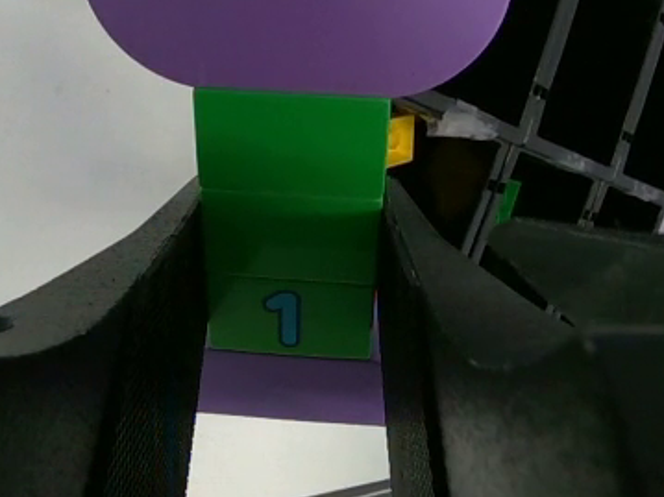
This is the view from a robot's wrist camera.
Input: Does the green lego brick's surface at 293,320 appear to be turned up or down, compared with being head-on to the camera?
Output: Down
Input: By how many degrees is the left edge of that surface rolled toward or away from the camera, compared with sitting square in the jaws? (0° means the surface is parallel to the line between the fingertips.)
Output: Away from the camera by 1 degree
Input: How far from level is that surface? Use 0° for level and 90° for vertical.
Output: 40 degrees
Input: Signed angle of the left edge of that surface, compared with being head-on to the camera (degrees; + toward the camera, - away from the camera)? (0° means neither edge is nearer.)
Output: -4
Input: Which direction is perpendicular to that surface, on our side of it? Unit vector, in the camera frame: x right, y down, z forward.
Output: [-0.01, 0.54, -0.84]
